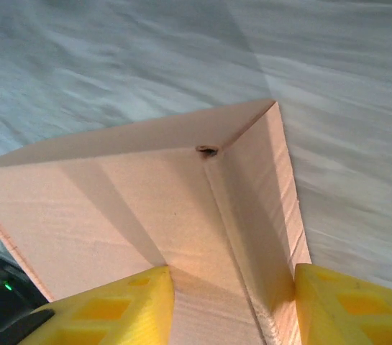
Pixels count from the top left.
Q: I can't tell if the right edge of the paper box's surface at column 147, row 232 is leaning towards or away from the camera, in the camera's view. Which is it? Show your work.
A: Normal (right, down, forward): [-0.52, 0.44, -0.73]
Result: Towards the camera.
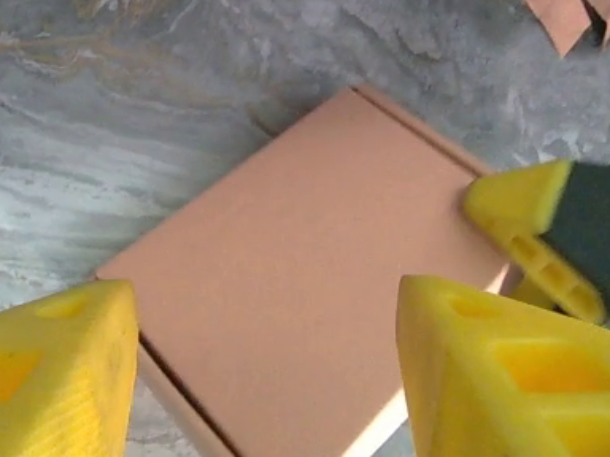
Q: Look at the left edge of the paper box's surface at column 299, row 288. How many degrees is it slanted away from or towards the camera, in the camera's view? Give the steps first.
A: Normal (right, down, forward): [-0.02, -0.53, -0.85]
Result: 2 degrees away from the camera.
